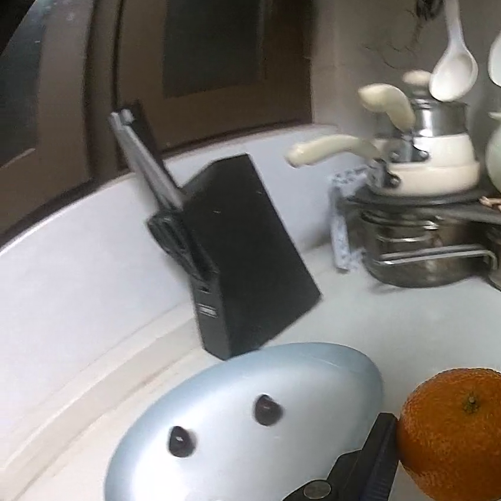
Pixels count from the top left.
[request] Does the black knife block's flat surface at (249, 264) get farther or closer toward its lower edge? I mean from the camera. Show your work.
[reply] Normal (right, down, forward): (0.57, 0.12, -0.81)
Result: farther
